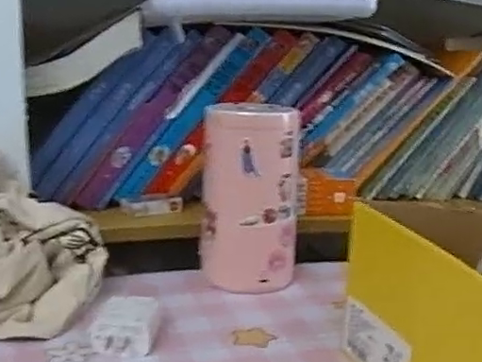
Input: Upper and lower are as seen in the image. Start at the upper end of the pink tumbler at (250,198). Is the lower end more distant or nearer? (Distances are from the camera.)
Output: more distant
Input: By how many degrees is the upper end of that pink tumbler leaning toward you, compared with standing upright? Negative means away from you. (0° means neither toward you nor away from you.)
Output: -2
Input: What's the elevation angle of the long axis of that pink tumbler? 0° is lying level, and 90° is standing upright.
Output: 88 deg
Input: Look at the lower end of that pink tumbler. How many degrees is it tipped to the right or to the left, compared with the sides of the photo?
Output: 2 deg to the left
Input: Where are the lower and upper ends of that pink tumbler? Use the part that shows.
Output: (247,293) and (254,104)
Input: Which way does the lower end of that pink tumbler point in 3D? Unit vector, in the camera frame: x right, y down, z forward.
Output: x=-0.03, y=0.98, z=0.19
